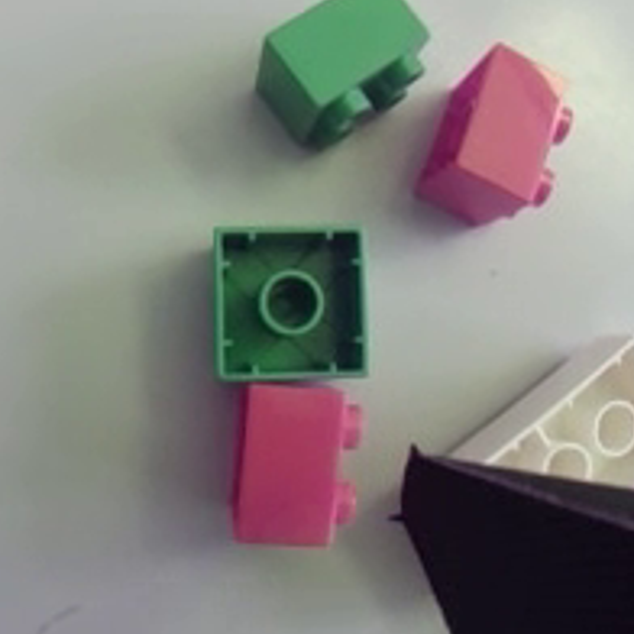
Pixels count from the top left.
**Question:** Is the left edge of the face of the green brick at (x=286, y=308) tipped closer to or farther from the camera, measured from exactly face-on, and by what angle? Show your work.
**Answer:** Normal (right, down, forward): [0.09, -0.16, -0.98]
Result: Closer by 3°

